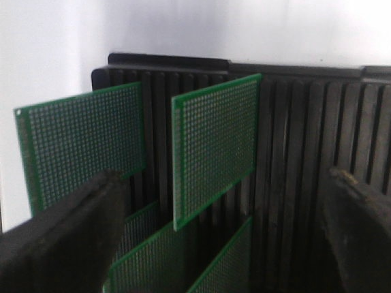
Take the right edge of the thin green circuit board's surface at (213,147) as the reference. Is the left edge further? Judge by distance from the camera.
No
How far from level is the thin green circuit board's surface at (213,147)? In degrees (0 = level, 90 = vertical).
71 deg
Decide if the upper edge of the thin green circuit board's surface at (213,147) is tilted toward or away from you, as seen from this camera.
Toward
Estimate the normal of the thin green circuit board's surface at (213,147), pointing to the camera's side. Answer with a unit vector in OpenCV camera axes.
x=0.80, y=0.20, z=-0.56
